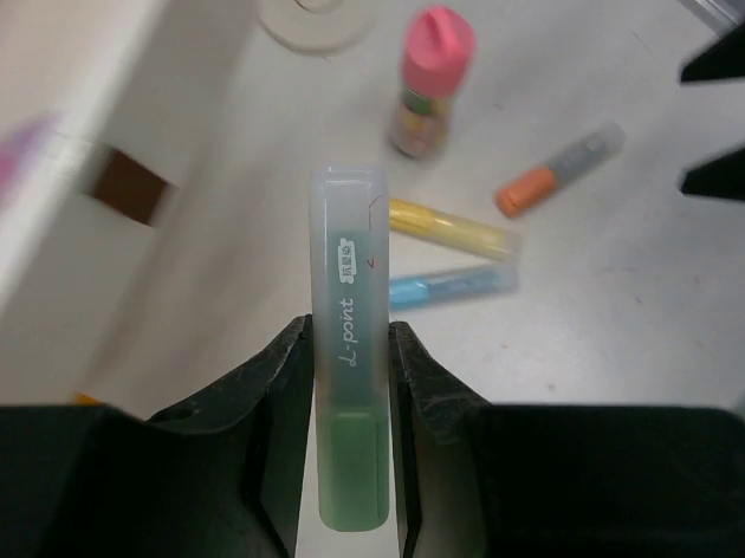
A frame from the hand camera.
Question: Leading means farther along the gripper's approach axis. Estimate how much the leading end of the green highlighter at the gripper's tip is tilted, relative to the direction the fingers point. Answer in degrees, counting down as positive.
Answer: -45

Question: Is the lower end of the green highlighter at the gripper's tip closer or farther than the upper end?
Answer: farther

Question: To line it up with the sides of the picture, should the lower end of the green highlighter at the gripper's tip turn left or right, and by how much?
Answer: turn it left by 1 degree

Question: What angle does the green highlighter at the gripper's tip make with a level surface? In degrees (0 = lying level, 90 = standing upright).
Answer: 15 degrees

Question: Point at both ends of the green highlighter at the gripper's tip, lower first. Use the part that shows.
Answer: (355, 531) and (347, 168)

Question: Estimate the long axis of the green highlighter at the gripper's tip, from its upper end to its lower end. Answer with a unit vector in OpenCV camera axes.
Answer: [0.02, 0.99, 0.10]

